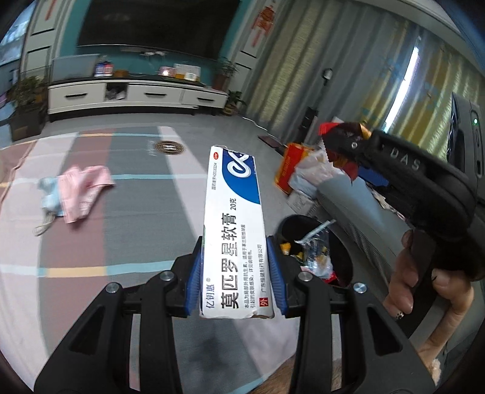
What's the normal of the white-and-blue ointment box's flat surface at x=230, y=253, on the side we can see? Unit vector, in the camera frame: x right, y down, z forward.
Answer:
[0.27, -0.59, -0.76]
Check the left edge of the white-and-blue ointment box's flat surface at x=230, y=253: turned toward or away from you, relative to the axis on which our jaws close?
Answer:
toward
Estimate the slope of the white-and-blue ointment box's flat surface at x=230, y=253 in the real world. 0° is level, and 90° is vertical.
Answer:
14°
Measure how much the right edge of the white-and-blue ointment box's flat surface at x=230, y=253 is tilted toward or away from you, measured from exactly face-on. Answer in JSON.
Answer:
{"direction": "away", "degrees": 13}
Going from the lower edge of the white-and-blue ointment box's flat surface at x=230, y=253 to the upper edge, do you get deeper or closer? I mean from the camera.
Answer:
deeper
